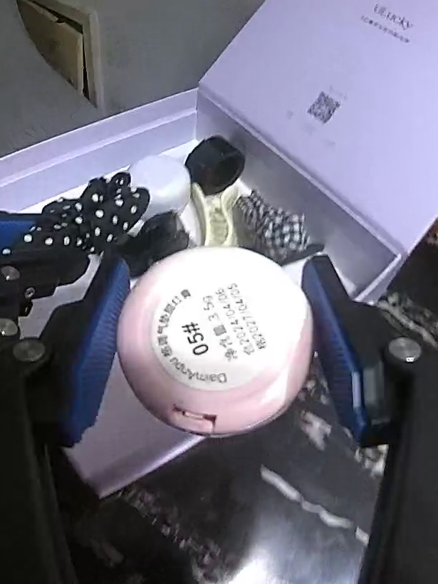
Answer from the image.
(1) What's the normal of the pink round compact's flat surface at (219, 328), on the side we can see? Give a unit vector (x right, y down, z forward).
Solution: [-0.05, -0.38, -0.92]
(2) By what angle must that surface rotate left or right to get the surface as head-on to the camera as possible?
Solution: Turn it 3° right
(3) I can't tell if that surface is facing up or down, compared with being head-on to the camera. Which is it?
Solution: Up
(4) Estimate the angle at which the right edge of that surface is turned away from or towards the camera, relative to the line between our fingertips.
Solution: 4° towards the camera
